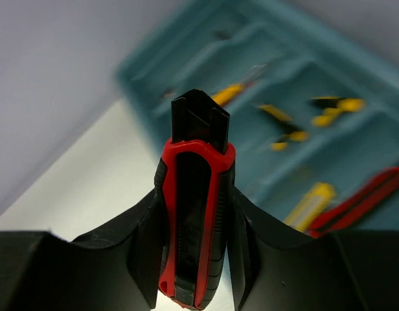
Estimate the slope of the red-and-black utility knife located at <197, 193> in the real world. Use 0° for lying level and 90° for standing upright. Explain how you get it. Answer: Ends: lower <191, 308>; upper <201, 90>
Axis, upper to lower (right, down, forward): [-0.04, 0.94, 0.35]
Up: [-0.46, -0.31, -0.83]
Result: 34 degrees
